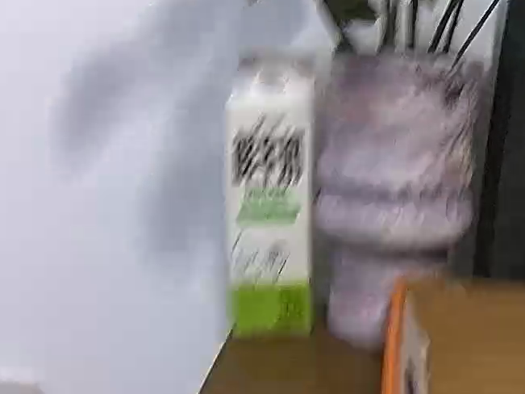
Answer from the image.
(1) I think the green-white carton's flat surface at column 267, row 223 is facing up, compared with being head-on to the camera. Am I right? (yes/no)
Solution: No.
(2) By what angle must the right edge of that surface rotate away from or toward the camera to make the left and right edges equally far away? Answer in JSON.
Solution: {"turn": "away", "degrees": 4}
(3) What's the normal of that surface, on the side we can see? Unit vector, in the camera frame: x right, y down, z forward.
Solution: (-0.07, 0.26, -0.96)
